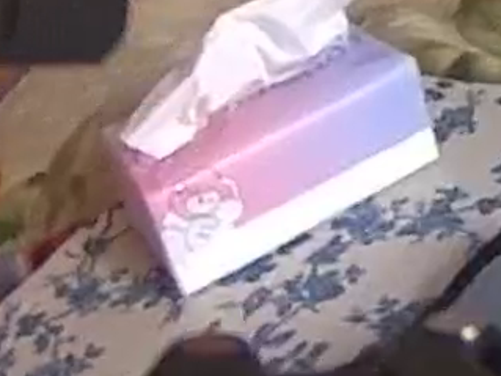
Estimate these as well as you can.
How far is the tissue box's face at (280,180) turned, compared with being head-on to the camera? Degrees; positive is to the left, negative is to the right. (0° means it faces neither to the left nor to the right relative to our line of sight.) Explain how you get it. Normal (right, down, forward): (0.37, 0.29, -0.88)
Result: -24
